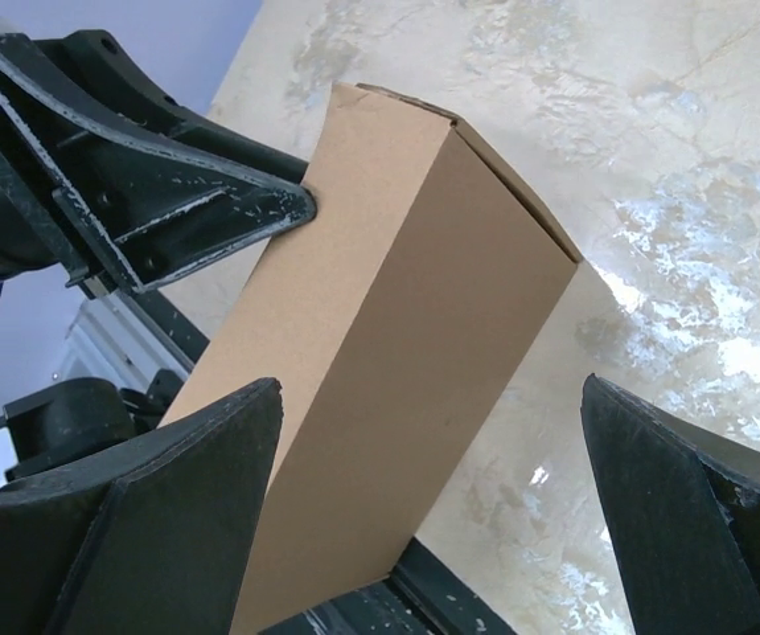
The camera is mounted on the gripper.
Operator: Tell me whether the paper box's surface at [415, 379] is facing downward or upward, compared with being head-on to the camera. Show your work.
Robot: Normal (right, down, forward): [0.65, 0.47, -0.59]
Result: down
